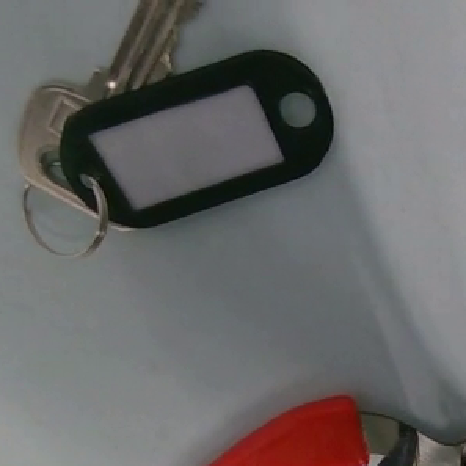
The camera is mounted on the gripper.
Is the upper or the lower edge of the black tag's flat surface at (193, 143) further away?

Lower

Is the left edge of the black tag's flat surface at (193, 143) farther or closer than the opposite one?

Farther

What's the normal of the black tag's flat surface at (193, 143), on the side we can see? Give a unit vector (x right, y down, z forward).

(-0.16, 0.36, -0.92)

